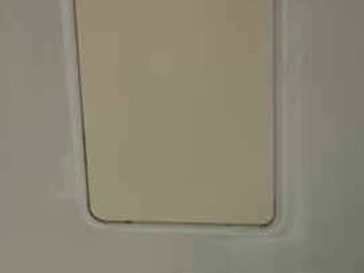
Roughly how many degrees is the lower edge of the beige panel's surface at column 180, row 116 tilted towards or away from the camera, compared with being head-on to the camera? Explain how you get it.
Normal (right, down, forward): x=0.05, y=0.08, z=-1.00
Result: Away from the camera by 3 deg
